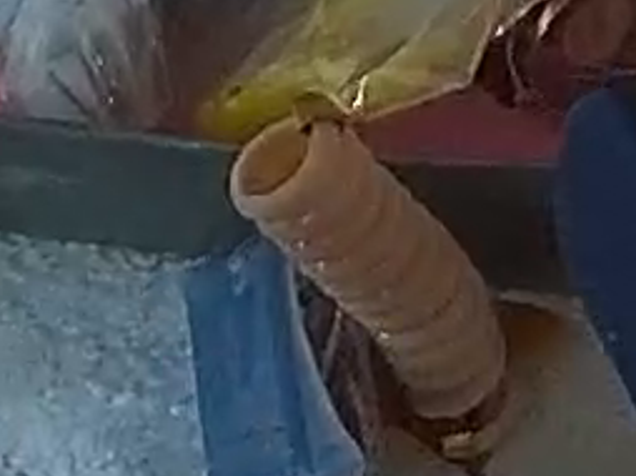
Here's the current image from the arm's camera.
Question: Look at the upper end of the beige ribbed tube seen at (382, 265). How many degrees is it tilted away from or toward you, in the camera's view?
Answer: toward by 46 degrees

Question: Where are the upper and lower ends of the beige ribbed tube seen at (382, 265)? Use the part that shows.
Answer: (265, 127) and (499, 401)

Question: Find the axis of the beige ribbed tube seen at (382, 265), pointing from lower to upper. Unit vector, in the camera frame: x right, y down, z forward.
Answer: [-0.48, -0.55, -0.69]

